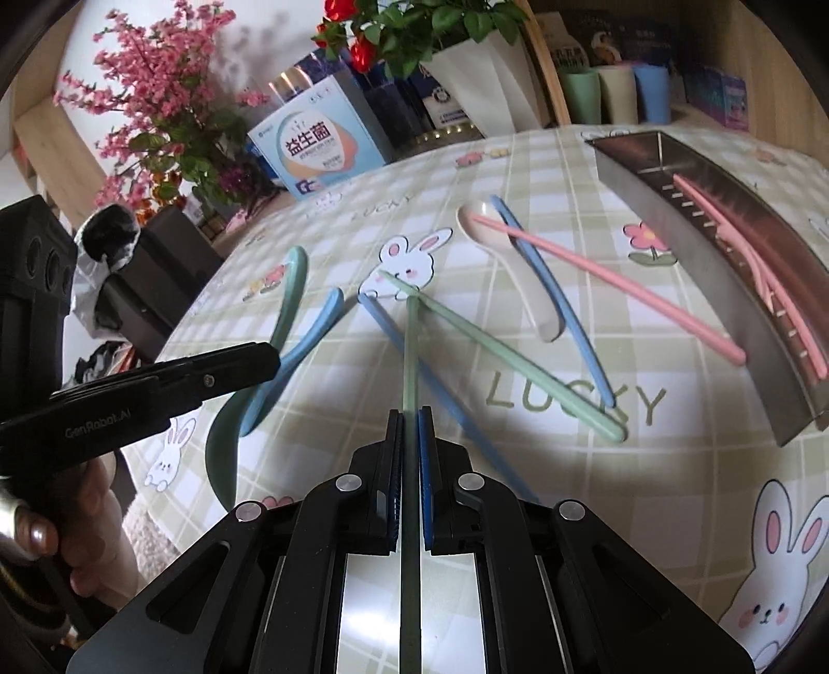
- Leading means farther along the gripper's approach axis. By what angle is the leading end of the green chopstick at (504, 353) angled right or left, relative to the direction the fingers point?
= 32° left
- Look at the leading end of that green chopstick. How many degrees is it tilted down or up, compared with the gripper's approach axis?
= 18° up
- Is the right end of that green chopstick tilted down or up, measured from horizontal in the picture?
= down
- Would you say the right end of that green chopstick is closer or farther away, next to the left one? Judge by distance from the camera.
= closer
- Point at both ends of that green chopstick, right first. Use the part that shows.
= (623, 440) and (379, 270)
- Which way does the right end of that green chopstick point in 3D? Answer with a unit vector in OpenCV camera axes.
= (0.53, 0.45, -0.72)
